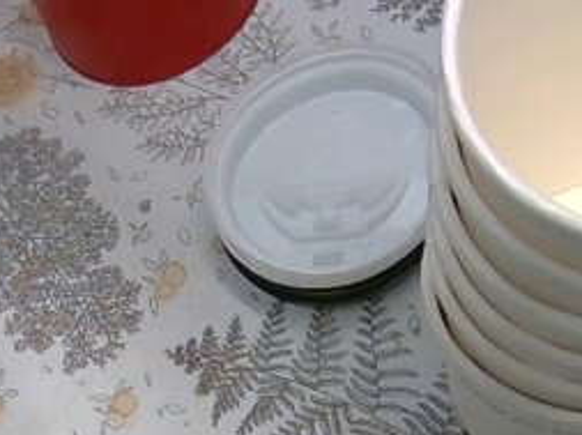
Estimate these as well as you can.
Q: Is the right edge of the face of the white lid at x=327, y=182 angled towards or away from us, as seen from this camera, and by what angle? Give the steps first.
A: Normal (right, down, forward): [-0.14, -0.47, -0.87]
Result: towards us by 7 deg
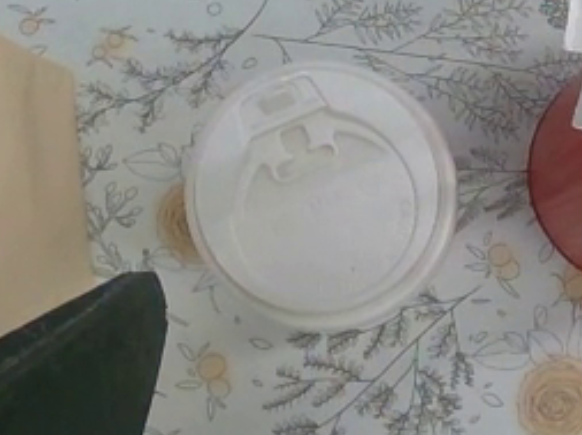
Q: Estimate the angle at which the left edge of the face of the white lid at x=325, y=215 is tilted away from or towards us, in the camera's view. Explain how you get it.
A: Normal (right, down, forward): [-0.09, 0.00, -1.00]
Result: away from us by 3 deg
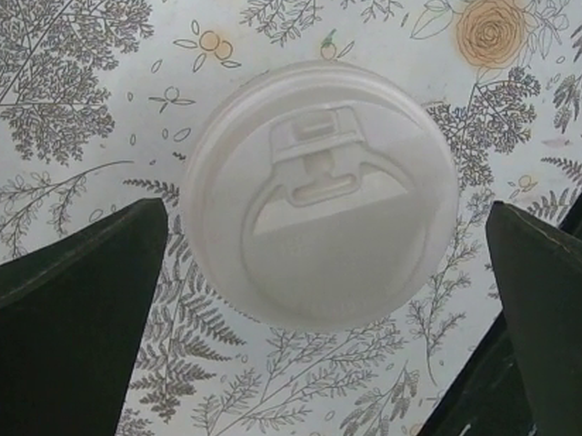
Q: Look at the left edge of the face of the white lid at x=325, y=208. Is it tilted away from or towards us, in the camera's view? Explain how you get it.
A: Normal (right, down, forward): [0.14, 0.42, -0.90]
Result: towards us
